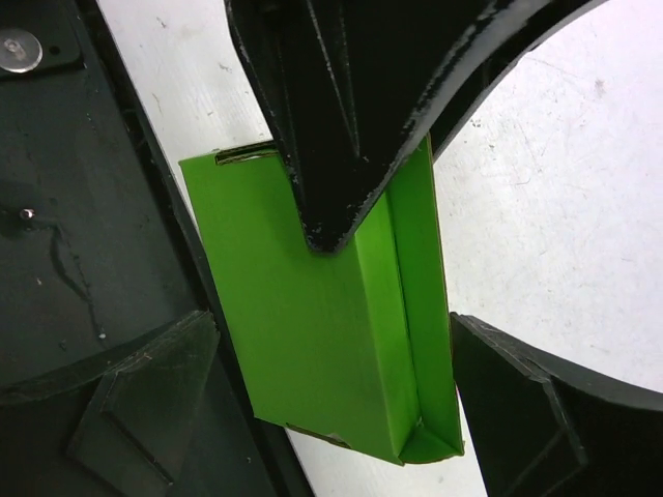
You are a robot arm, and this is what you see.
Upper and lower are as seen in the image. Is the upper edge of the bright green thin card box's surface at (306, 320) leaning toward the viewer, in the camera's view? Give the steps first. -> Normal (right, down, forward): [-0.54, 0.34, -0.77]
Result: yes
